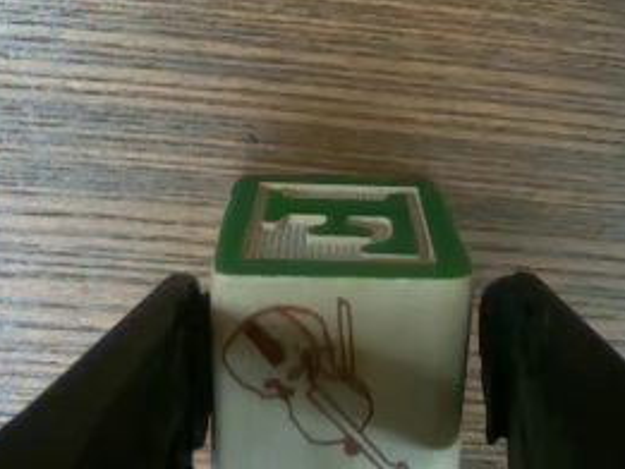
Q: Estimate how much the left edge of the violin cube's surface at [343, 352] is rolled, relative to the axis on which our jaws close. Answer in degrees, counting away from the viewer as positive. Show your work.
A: Normal (right, down, forward): x=-0.02, y=0.39, z=-0.92
Line between the fingertips: x=1.00, y=0.02, z=-0.06
Result: -2
